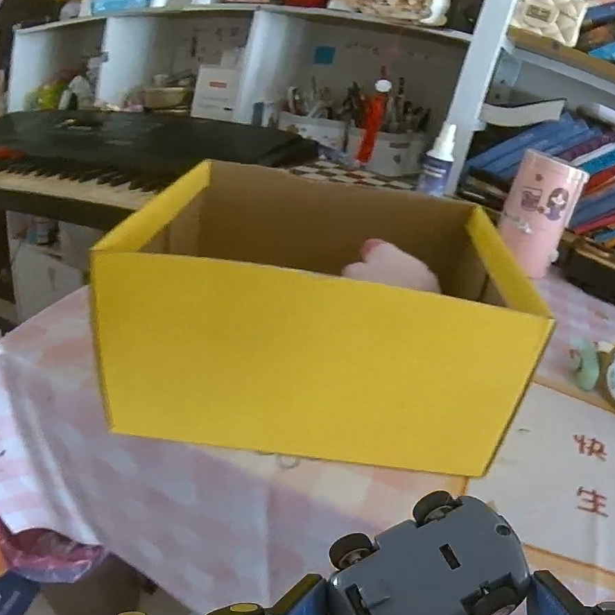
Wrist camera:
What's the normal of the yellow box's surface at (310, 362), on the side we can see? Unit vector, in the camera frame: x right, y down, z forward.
x=-0.09, y=0.47, z=-0.88

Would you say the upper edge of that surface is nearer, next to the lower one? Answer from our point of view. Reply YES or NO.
YES

